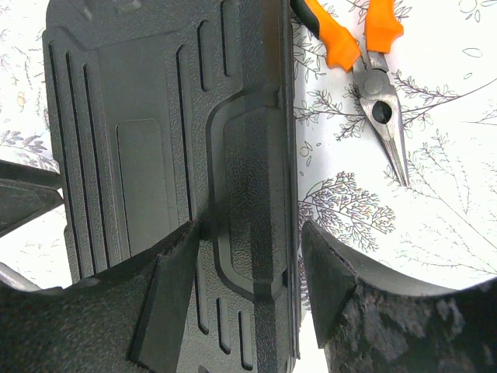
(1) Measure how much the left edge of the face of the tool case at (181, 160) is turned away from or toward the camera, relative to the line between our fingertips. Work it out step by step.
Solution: Normal (right, down, forward): [-0.42, 0.15, -0.89]
Line between the fingertips: [1.00, 0.00, -0.02]
Result: 24 deg away
